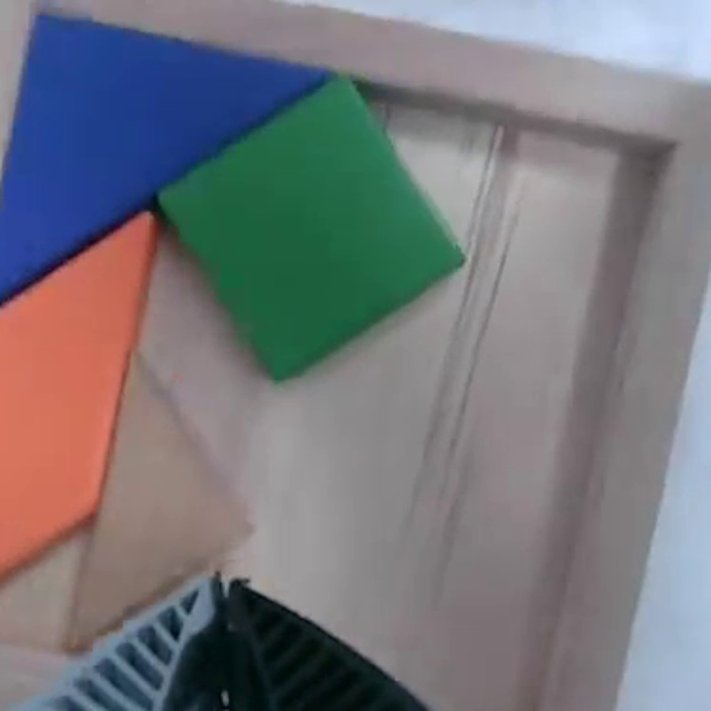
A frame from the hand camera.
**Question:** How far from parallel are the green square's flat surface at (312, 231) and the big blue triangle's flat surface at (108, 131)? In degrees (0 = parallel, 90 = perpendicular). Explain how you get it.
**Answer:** Normal (right, down, forward): [0.02, -0.15, -0.99]
Other normal: [0.01, -0.15, -0.99]
Result: 1°.

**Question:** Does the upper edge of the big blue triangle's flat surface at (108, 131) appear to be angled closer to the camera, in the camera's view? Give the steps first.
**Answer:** Normal (right, down, forward): [0.01, -0.15, -0.99]
Result: No.

